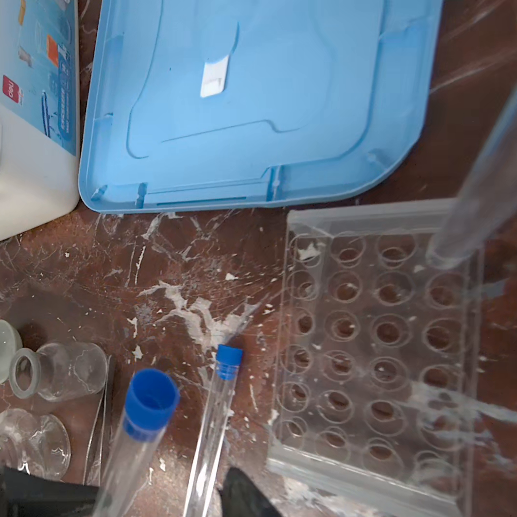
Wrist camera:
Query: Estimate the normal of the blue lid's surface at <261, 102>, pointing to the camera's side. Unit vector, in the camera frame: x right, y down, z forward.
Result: [-0.24, -0.19, -0.95]
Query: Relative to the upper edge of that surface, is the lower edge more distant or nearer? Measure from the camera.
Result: nearer
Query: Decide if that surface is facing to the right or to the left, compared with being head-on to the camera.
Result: to the left
